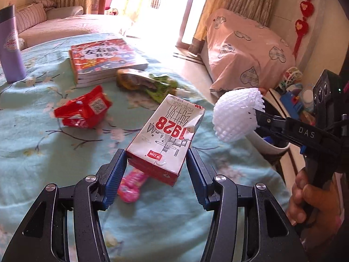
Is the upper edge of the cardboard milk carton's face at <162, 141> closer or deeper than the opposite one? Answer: Deeper
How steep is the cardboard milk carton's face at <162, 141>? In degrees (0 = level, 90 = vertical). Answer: 6 degrees
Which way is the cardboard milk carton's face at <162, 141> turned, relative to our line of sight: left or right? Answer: Right
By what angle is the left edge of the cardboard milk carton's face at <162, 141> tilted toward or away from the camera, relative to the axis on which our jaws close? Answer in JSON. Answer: {"direction": "toward", "degrees": 4}
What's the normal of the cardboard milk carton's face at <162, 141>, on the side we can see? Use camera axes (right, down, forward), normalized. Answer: [0.19, -0.57, -0.80]
